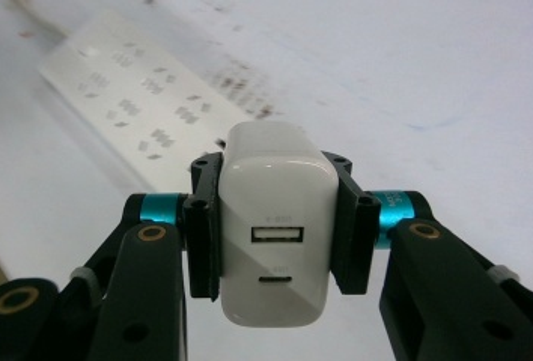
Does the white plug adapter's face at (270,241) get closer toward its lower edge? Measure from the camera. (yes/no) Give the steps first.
Normal (right, down, forward): (0.10, 0.29, -0.95)
Result: No
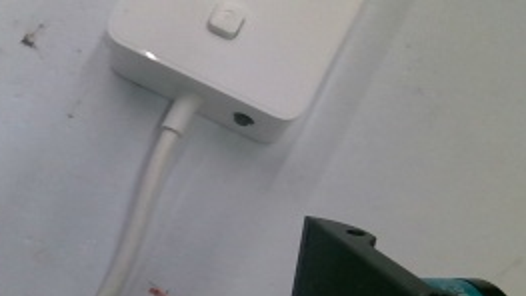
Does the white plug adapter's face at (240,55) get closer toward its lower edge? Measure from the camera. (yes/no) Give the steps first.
Normal (right, down, forward): (0.25, -0.28, -0.93)
Result: Yes
